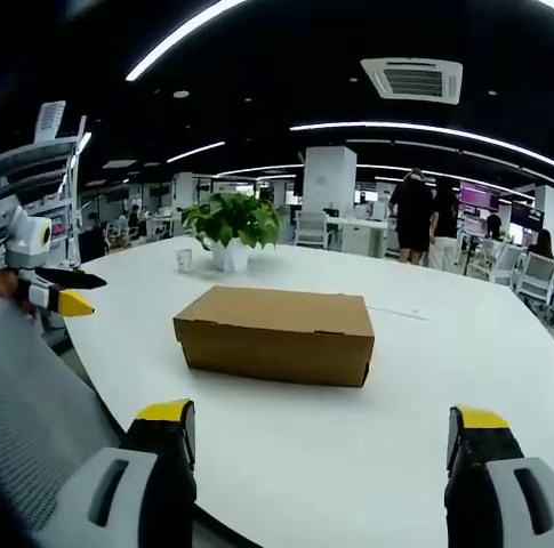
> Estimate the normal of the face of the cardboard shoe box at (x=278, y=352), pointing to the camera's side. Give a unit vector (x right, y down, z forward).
[-0.22, 0.32, -0.92]
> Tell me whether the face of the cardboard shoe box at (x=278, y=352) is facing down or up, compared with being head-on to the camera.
Down.
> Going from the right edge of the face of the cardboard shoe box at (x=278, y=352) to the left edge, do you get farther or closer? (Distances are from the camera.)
Farther.
